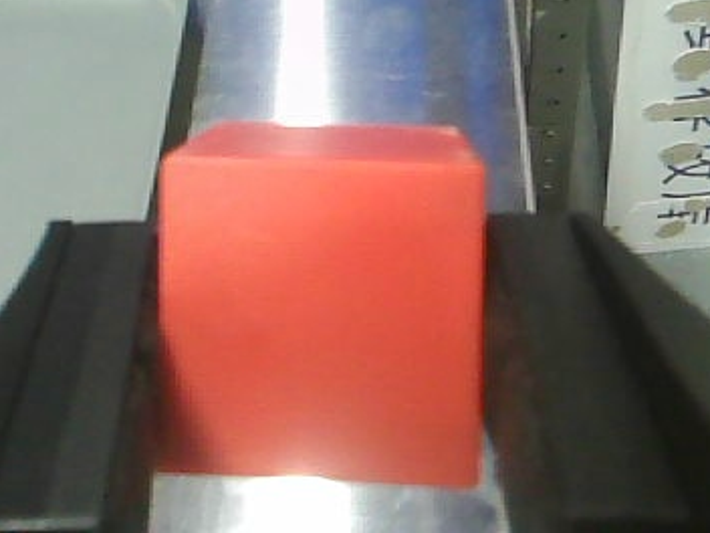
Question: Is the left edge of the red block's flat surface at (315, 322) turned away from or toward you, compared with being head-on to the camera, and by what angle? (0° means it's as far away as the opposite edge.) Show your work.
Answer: Normal (right, down, forward): x=-0.01, y=0.33, z=-0.94
Result: 3 degrees away.

